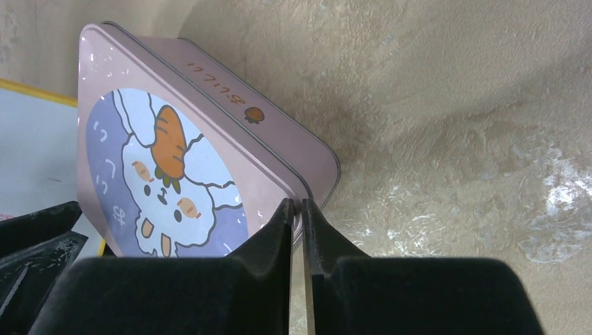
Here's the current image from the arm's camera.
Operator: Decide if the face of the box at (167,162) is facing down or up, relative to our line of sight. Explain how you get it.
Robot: Normal (right, down, forward): x=-0.49, y=0.32, z=-0.81
Result: Down
